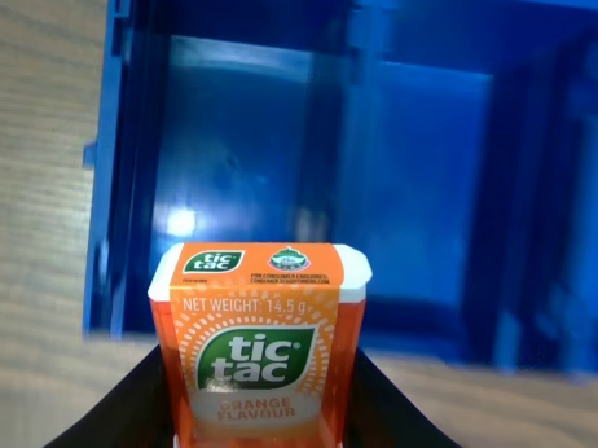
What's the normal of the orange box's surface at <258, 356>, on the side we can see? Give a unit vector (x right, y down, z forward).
x=0.08, y=0.43, z=-0.90
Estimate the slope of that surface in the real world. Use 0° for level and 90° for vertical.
21°
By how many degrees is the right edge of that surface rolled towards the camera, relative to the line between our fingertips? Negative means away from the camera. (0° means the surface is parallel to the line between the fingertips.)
-2
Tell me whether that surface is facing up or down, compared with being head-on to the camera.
down
